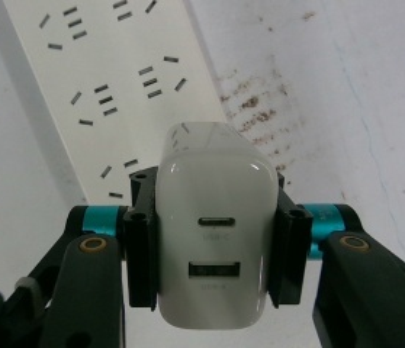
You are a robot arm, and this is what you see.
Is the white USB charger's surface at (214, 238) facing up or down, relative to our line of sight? down
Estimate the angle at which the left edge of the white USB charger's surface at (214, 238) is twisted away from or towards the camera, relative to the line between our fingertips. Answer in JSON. {"direction": "away", "degrees": 1}
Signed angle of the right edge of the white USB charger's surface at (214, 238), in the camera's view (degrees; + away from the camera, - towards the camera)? 8
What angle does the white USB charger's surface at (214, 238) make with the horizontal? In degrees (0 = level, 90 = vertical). 8 deg
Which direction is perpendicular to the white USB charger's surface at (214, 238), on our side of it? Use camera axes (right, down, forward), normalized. (0.09, 0.26, -0.96)
